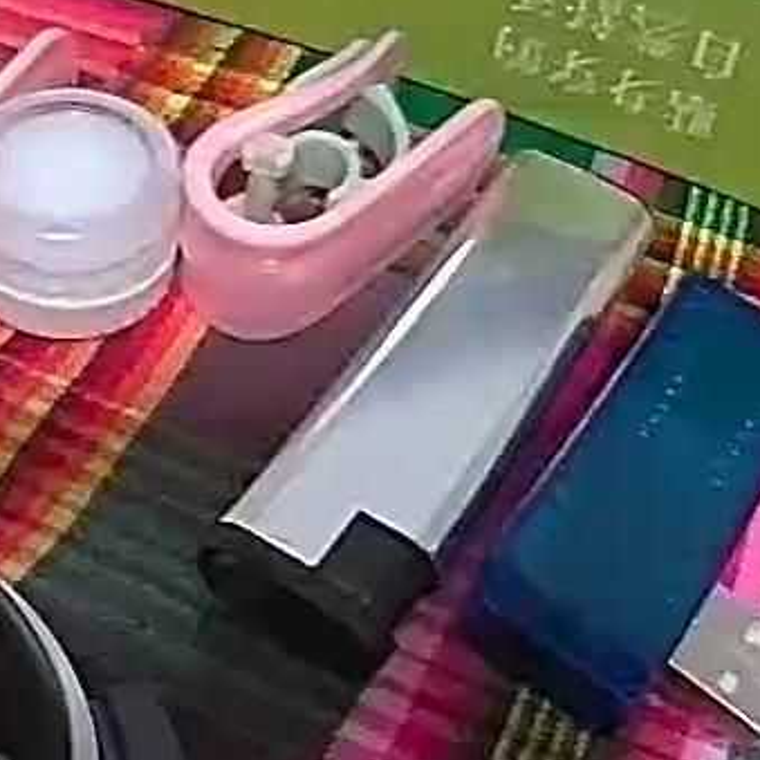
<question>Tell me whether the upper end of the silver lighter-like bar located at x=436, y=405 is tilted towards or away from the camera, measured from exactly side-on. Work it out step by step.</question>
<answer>Ends: upper x=600, y=173; lower x=261, y=630
Axis, lower to upper (right, down, forward): (0.50, -0.61, 0.62)
Result: Away</answer>
